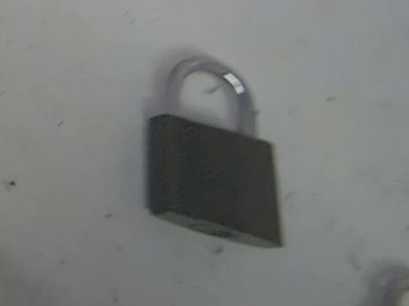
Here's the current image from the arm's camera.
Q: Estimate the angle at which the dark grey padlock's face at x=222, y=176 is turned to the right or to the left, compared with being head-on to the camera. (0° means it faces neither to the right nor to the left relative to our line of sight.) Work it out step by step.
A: Normal (right, down, forward): x=0.60, y=-0.25, z=-0.76
Result: right by 39 deg
